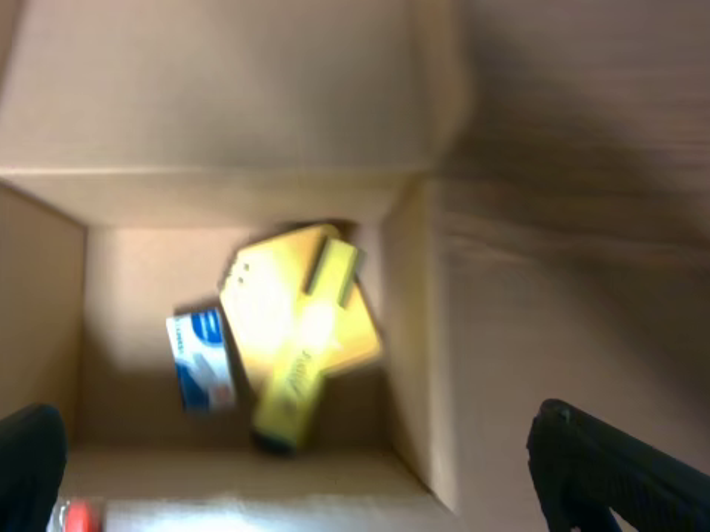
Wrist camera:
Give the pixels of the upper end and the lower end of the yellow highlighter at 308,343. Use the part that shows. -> 344,242 and 270,450
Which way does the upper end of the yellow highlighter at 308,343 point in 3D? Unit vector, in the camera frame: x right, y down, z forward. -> x=0.33, y=-0.94, z=0.11
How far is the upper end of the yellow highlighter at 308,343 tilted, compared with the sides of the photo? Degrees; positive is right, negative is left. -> 20
